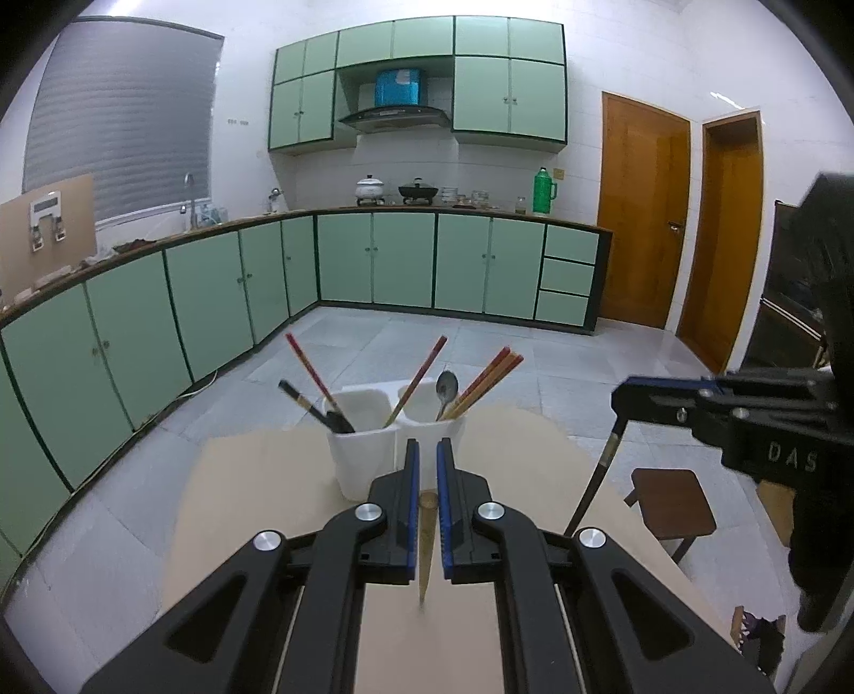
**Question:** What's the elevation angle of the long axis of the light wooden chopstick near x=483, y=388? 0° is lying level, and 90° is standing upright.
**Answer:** 58 degrees

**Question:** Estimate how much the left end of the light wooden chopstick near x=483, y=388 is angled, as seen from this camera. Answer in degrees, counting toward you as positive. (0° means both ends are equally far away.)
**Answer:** -37

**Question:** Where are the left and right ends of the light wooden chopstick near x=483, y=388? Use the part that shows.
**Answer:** x=446, y=422 and x=520, y=353

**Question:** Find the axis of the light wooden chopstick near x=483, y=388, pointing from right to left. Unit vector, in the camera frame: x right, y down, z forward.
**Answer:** (-0.49, 0.63, 0.61)

